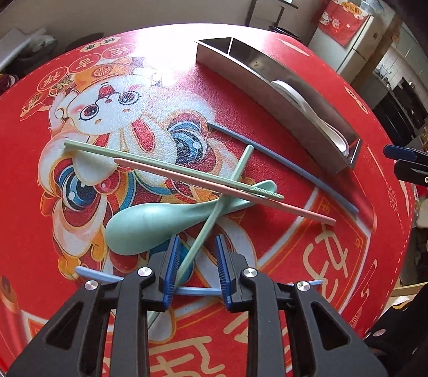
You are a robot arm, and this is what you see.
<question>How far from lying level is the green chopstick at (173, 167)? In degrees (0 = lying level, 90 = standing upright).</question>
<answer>4°</answer>
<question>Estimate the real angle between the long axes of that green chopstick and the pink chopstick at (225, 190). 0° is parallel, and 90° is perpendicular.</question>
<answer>6°</answer>
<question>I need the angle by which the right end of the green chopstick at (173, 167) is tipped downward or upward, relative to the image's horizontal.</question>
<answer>14° downward</answer>
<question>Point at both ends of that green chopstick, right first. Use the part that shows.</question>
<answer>(283, 198) and (63, 142)</answer>
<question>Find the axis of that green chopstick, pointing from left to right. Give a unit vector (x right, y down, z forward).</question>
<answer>x=0.96, y=0.27, z=0.03</answer>
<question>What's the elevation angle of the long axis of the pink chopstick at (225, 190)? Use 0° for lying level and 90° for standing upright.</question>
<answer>2°</answer>
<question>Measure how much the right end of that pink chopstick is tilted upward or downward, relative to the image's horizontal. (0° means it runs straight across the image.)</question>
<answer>16° downward</answer>
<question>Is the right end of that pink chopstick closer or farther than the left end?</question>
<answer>farther</answer>
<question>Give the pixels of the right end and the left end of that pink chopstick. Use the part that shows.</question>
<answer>(335, 223) and (114, 159)</answer>
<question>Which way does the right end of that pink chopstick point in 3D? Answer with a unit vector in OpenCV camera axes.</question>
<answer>x=0.95, y=0.27, z=0.14</answer>
